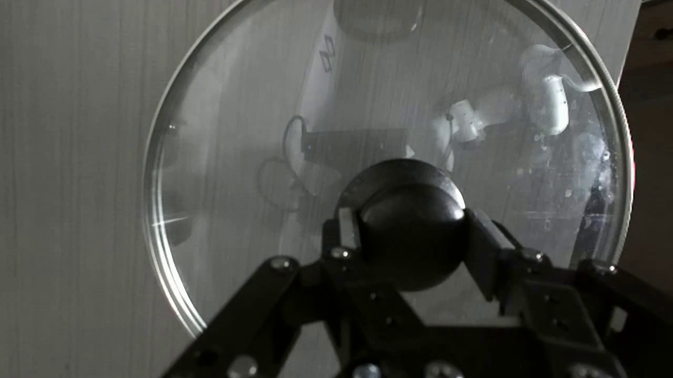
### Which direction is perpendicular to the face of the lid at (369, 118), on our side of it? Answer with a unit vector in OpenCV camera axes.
(0.03, 0.21, -0.98)

